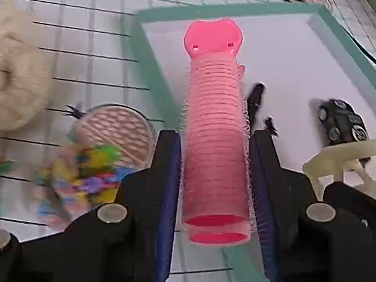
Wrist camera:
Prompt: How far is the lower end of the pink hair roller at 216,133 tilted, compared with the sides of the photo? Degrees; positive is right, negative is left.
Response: 0

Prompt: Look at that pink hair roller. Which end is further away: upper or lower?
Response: Upper.

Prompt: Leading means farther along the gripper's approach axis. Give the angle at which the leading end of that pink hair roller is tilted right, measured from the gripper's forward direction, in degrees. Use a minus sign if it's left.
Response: 1

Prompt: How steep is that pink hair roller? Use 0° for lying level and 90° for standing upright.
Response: 3°.

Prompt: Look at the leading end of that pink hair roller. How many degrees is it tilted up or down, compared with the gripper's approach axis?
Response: 25° up.

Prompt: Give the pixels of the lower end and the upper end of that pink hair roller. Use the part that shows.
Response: 216,245 and 216,19

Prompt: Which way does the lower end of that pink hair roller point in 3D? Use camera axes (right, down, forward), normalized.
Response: x=-0.05, y=0.82, z=-0.57

